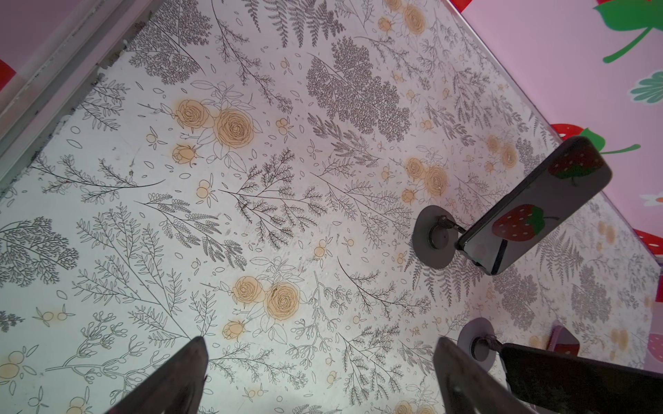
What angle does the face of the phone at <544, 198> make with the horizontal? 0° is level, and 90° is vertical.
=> 31 degrees
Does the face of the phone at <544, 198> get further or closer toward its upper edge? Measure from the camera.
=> Closer
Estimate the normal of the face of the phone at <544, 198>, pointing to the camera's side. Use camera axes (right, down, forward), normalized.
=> (0.05, 0.36, -0.93)
